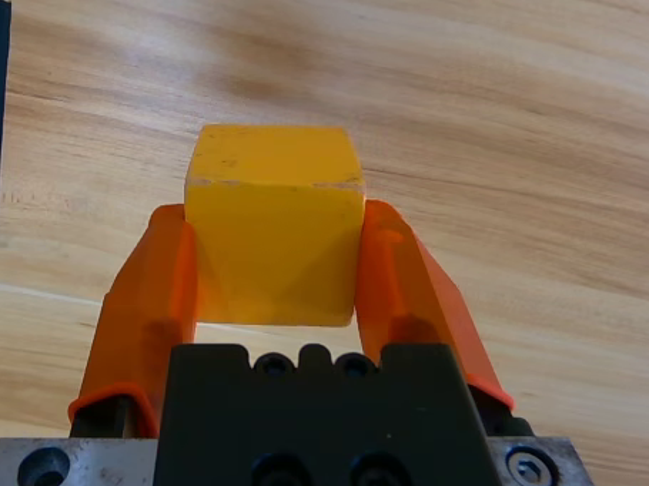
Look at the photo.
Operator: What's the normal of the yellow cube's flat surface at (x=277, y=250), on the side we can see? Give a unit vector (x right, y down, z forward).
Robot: [0.09, 0.49, -0.86]
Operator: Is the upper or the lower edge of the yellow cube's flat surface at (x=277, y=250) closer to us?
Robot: upper
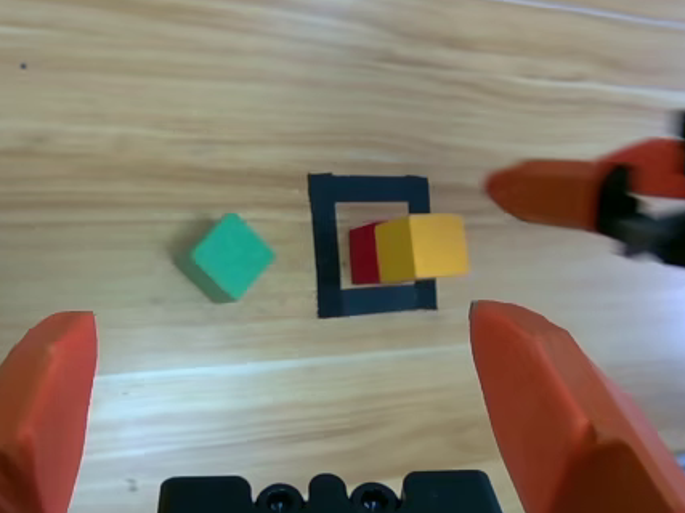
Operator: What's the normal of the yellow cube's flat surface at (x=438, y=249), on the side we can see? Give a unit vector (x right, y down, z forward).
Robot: [0.46, -0.14, -0.88]
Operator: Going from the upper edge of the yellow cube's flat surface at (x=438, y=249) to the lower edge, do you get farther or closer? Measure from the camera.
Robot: closer
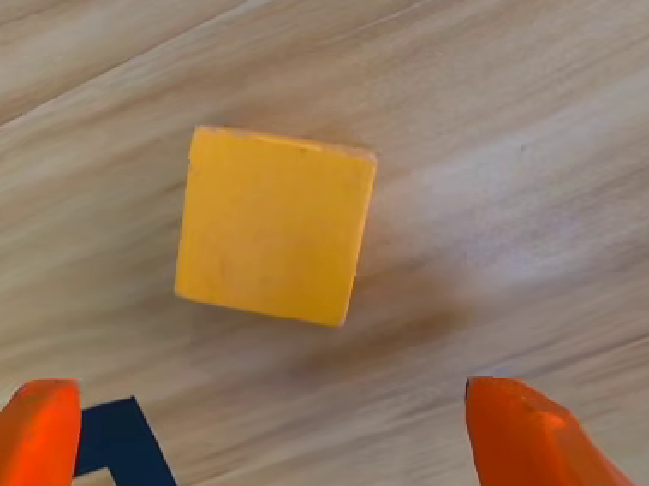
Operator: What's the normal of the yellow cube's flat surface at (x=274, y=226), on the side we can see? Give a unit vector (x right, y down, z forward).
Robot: [-0.04, 0.14, -0.99]
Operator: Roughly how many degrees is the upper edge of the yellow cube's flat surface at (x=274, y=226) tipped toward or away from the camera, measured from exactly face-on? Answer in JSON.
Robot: {"direction": "toward", "degrees": 7}
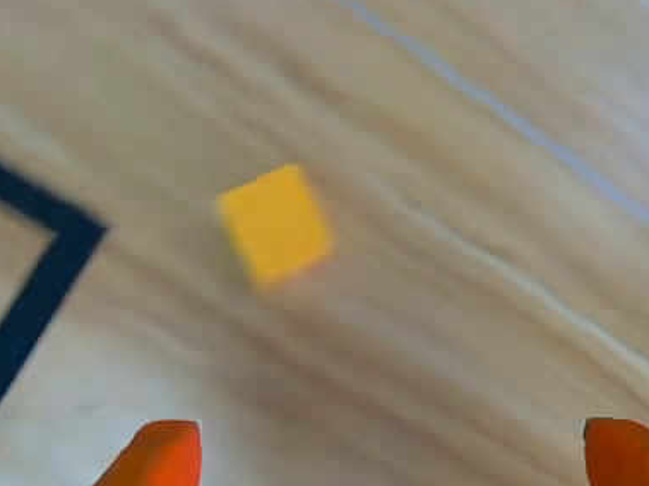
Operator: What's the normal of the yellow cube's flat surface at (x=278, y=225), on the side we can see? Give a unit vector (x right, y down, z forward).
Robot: [0.09, -0.17, -0.98]
